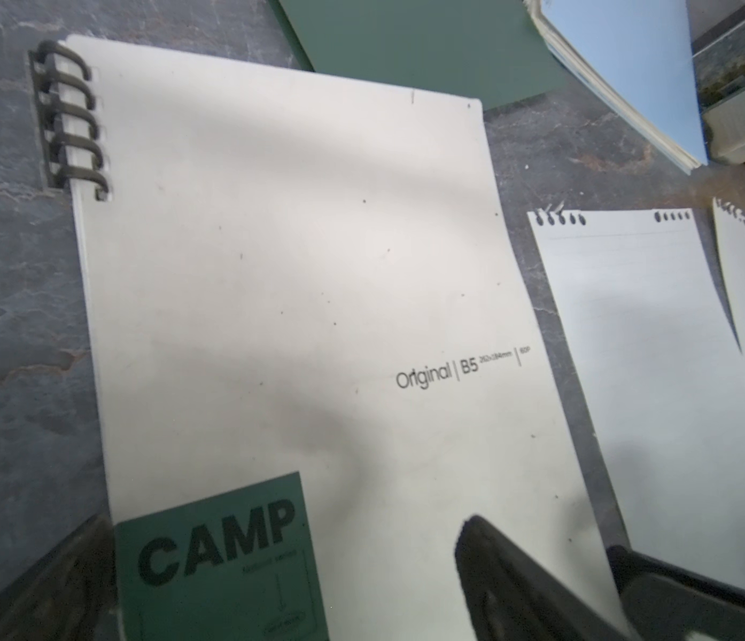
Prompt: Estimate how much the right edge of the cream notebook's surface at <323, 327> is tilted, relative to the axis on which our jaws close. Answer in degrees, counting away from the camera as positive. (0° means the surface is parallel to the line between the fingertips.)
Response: 21

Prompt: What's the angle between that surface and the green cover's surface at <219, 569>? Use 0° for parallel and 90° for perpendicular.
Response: 3°

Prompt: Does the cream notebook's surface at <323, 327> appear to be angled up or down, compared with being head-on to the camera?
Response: Up

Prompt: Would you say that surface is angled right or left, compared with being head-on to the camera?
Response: Right

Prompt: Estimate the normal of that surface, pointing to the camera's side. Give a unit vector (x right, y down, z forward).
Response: (0.55, -0.25, -0.80)

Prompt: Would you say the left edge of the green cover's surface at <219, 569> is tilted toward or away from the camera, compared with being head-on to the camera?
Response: Toward

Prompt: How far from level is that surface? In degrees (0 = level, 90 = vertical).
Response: 4°

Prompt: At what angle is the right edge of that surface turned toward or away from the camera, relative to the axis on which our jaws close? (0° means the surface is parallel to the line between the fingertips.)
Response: Away by 18°

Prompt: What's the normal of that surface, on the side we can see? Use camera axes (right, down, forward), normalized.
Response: (0.51, -0.28, -0.82)

